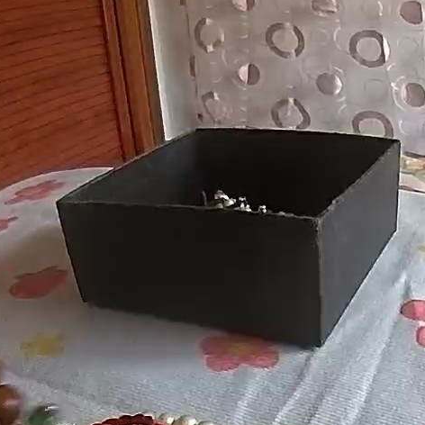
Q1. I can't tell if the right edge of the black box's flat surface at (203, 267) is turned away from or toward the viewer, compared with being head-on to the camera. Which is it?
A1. Toward

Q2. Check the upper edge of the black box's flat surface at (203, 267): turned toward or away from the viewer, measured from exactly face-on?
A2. Toward

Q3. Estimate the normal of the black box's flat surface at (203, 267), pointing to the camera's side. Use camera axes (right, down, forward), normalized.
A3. (-0.49, 0.38, -0.79)

